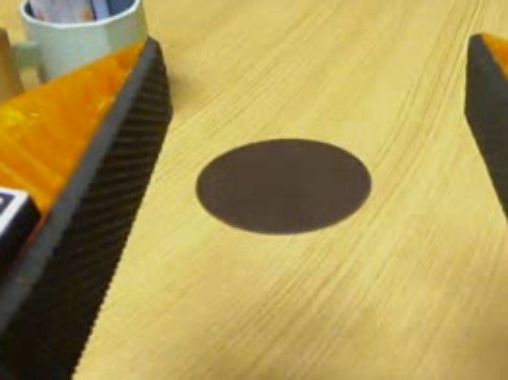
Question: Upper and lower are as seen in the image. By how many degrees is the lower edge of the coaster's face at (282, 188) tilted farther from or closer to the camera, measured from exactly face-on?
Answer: Closer by 44 deg.

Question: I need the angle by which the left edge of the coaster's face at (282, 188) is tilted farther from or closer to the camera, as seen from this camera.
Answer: Farther by 5 deg.

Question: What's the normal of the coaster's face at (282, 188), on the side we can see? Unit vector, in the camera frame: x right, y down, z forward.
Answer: [-0.08, -0.69, -0.72]

